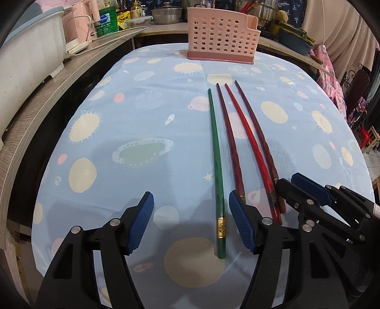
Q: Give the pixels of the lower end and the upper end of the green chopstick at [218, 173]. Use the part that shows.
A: [220, 258] and [209, 88]
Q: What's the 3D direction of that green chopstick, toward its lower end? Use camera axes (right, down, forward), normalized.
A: (-0.03, 0.85, -0.53)
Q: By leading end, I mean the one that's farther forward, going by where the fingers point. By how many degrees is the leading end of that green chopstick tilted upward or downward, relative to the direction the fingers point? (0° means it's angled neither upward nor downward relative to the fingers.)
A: 42 degrees upward
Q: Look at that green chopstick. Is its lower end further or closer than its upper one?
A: closer
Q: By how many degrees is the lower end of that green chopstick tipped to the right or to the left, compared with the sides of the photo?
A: 4 degrees to the right
